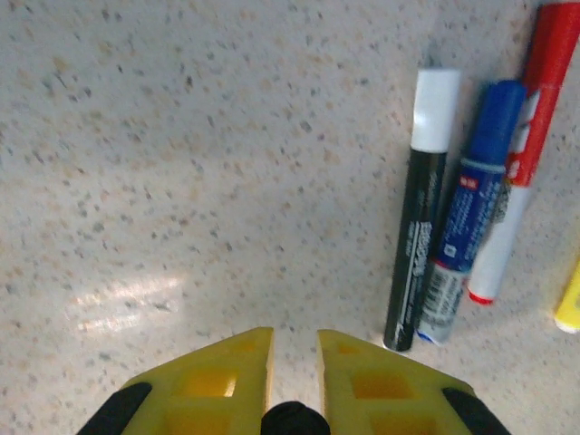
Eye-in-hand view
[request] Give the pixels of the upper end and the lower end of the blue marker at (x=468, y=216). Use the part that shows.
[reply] (x=509, y=80) and (x=430, y=340)
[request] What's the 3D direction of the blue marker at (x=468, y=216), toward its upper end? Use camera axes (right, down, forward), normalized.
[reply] x=0.13, y=-0.94, z=-0.31
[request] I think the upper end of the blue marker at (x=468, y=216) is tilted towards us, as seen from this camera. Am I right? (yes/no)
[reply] Yes.
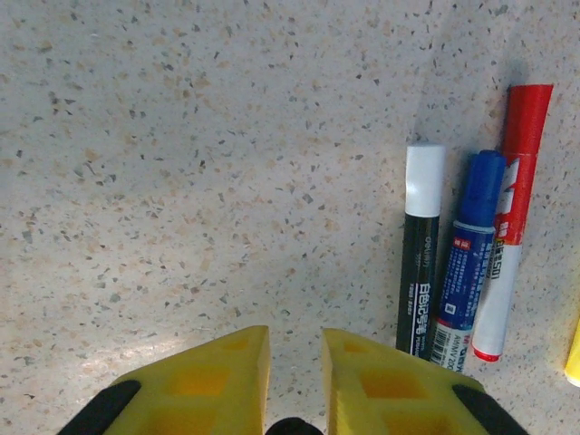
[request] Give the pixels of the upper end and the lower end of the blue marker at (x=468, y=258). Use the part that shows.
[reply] (x=489, y=150) and (x=446, y=367)
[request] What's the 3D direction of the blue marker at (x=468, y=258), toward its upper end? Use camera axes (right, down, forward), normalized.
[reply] x=0.11, y=-0.98, z=-0.16
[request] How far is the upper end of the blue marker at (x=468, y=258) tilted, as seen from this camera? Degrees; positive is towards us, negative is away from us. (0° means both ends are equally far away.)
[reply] 12
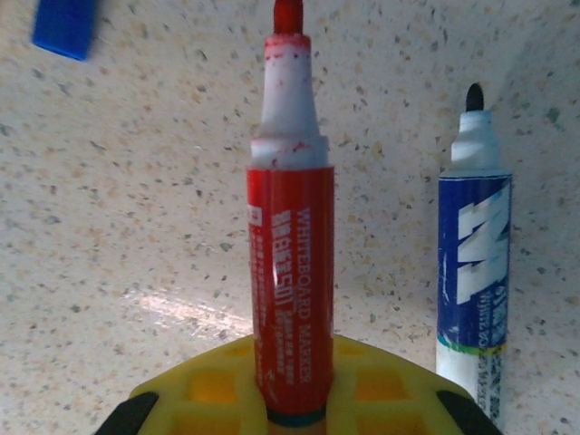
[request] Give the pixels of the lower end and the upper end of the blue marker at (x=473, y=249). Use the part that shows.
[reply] (x=471, y=423) and (x=475, y=84)
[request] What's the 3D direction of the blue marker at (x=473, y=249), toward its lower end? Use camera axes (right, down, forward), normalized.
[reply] x=0.05, y=0.99, z=0.10
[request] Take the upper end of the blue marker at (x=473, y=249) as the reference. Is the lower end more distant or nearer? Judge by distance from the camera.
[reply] More distant.
